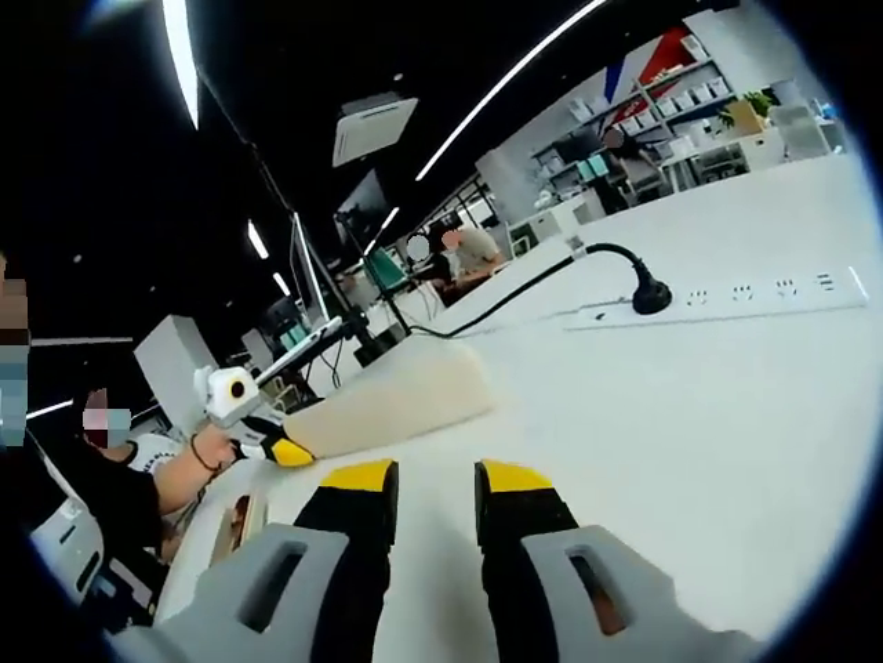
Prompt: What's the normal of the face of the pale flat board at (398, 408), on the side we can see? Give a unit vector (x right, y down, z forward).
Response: x=-0.24, y=0.25, z=-0.94

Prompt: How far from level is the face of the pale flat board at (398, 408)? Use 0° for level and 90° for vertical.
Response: 83 degrees

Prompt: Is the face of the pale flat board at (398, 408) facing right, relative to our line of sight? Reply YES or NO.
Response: NO

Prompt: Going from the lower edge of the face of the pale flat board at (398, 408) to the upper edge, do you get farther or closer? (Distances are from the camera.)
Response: closer

